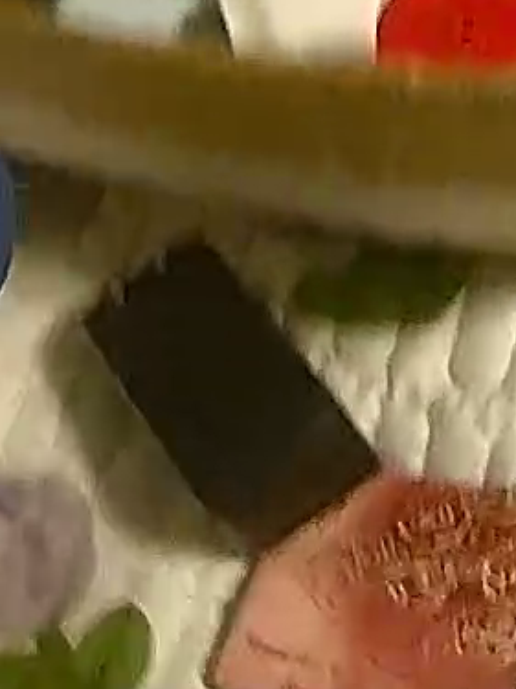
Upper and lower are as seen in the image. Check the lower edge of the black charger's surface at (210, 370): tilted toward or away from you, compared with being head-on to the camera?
Toward me.
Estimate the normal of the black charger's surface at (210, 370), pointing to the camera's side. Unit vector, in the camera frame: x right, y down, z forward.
(-0.30, -0.36, -0.88)
